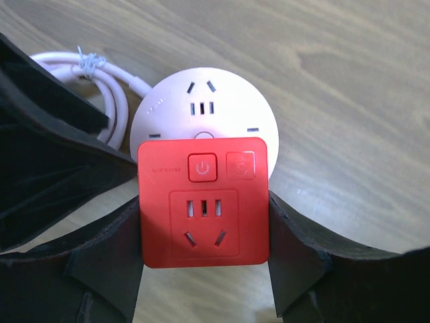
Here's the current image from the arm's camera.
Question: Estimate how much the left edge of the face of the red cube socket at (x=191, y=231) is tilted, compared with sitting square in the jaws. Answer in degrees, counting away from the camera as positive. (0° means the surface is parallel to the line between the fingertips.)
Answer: 1

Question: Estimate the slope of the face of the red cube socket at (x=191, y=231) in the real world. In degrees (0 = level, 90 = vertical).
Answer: 2°

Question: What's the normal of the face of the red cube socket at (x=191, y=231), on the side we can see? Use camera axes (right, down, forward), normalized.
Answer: x=-0.03, y=0.01, z=-1.00

